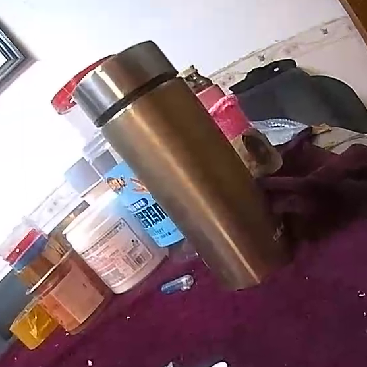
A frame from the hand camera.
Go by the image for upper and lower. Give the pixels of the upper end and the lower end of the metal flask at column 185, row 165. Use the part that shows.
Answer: column 99, row 62 and column 266, row 276
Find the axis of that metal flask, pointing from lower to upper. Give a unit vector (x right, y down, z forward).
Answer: (-0.59, -0.80, -0.12)
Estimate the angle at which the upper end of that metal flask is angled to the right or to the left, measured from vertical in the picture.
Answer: Left by 38°
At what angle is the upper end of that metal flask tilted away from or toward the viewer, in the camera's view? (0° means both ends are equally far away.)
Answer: Toward by 5°
